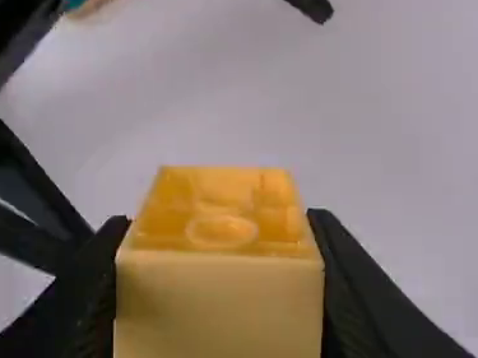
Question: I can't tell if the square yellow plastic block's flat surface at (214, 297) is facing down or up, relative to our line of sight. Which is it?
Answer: down

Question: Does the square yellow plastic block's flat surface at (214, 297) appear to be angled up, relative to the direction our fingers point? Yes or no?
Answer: yes

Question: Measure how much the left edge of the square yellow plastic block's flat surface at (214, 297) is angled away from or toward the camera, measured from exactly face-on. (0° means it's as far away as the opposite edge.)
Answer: 3 degrees away from the camera

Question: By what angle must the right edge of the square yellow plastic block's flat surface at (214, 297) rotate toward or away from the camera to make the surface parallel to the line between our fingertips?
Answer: turn it 1 degree away from the camera

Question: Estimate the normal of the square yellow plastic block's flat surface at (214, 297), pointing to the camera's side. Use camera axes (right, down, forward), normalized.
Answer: [0.01, 0.38, -0.93]

